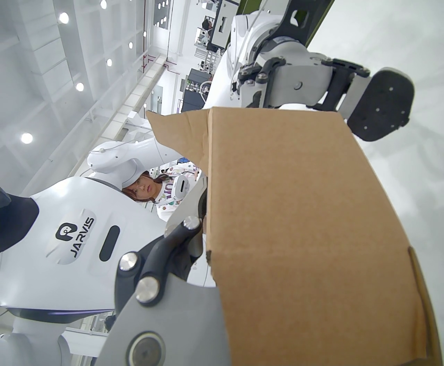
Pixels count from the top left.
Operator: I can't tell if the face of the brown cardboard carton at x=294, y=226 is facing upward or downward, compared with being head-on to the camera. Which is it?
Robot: Upward.
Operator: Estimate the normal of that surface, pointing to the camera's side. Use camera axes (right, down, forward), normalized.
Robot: [0.05, -0.48, -0.88]
